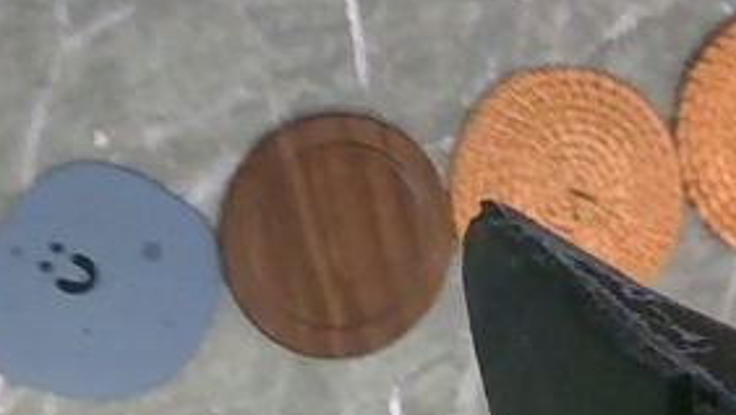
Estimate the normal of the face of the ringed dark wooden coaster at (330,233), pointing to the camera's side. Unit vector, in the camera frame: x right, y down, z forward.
x=0.36, y=0.07, z=-0.93
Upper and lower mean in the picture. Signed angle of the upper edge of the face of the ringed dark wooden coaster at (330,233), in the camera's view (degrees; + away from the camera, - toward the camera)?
-6
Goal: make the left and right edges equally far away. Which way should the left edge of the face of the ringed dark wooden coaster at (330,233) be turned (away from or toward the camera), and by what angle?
Turn it 19 degrees away from the camera
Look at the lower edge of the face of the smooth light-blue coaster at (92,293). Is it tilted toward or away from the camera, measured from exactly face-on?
Away
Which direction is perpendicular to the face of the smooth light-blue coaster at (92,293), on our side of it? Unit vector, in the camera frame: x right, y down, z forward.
x=0.35, y=0.08, z=-0.93
